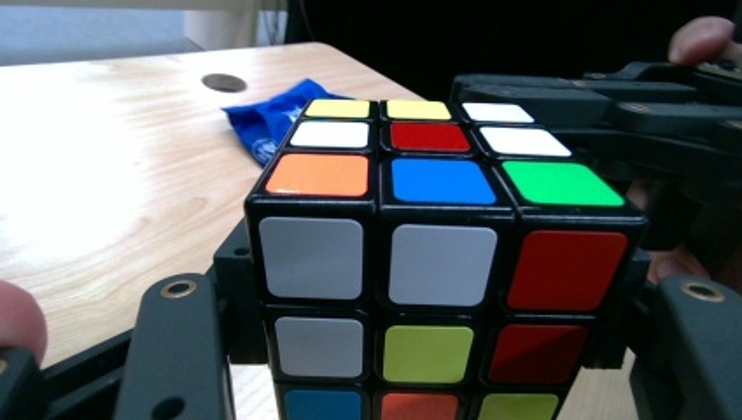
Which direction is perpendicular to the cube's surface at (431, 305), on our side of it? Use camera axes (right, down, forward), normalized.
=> (-0.03, 0.45, -0.89)
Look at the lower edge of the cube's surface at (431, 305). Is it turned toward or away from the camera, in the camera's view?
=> away
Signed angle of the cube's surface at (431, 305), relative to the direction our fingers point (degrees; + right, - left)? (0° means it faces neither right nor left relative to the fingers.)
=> -2
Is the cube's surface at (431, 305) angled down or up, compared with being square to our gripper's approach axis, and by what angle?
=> 9° down
